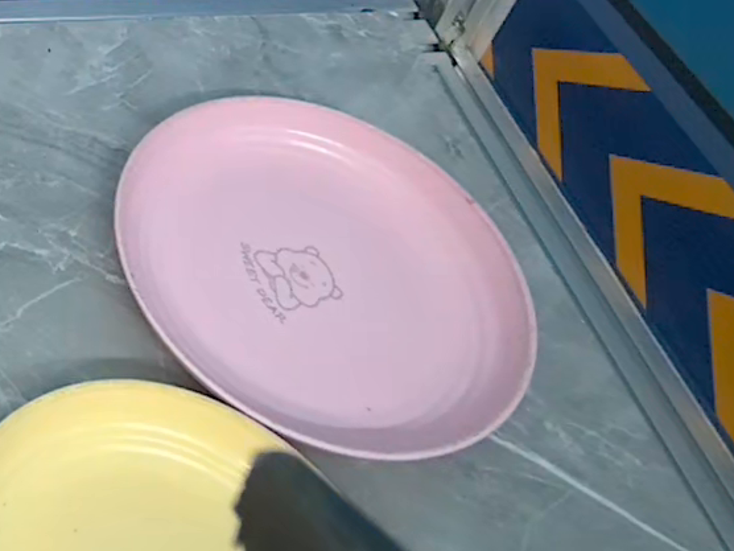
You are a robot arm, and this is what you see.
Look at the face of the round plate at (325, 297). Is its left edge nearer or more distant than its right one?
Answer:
Nearer.
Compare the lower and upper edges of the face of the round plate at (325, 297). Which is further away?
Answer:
The upper edge.
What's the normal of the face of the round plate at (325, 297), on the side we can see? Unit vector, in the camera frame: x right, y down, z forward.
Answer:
(0.32, -0.50, -0.81)
